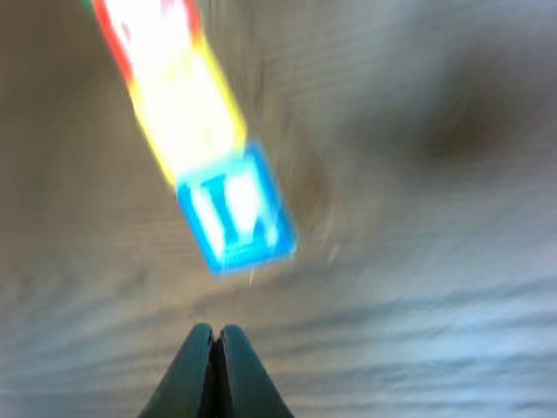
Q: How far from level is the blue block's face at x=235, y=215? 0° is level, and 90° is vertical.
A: 4 degrees
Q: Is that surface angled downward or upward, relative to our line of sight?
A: Downward
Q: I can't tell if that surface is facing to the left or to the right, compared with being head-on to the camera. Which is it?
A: To the left
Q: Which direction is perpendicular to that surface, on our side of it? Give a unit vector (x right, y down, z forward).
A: [-0.31, 0.35, -0.88]
